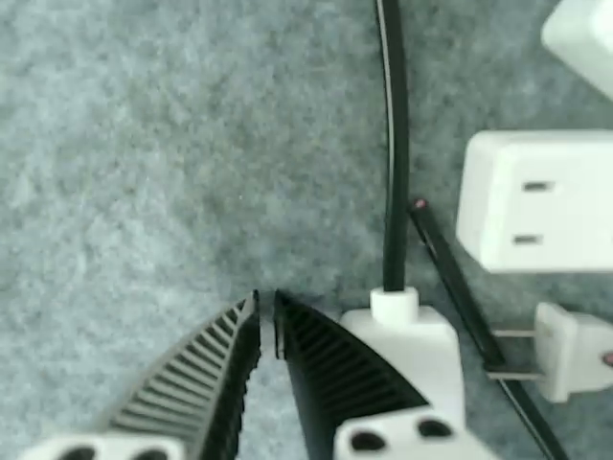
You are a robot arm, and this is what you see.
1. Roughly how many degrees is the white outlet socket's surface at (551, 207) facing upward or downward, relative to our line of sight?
20 degrees downward
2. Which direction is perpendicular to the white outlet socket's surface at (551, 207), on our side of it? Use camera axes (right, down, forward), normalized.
x=-0.02, y=0.35, z=-0.94
